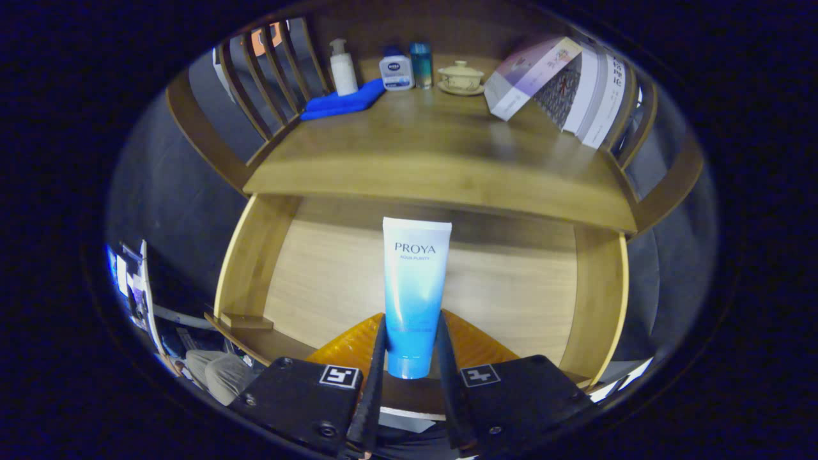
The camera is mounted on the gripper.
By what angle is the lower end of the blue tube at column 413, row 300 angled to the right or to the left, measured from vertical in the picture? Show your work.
Ends: lower column 408, row 379; upper column 419, row 218
Result: Left by 4 degrees

